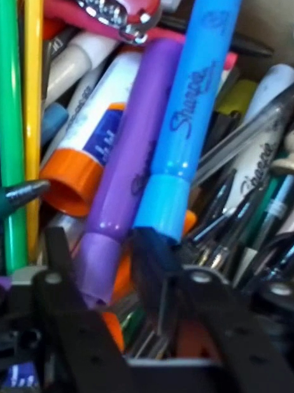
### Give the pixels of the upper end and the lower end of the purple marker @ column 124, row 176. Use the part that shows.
column 168, row 39 and column 83, row 303

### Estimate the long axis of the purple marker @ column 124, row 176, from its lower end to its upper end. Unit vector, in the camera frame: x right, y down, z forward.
x=0.25, y=-0.88, z=0.40

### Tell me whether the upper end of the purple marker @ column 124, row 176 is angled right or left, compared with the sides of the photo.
Right.

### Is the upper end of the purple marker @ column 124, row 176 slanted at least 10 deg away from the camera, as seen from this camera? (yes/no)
Yes.

